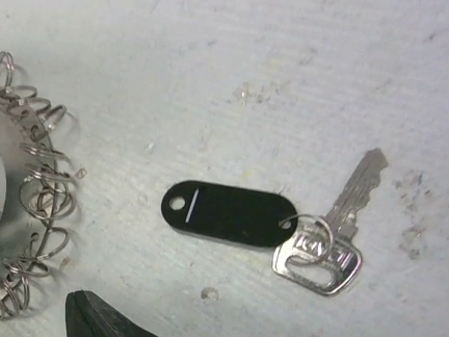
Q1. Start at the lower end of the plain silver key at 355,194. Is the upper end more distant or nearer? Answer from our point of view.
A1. More distant

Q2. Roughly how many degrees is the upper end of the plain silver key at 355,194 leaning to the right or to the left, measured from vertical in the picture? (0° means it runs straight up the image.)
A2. 29° right

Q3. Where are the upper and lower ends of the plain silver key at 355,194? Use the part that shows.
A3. 380,149 and 332,235

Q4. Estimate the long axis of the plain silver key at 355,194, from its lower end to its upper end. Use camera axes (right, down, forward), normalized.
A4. x=0.41, y=-0.87, z=0.30

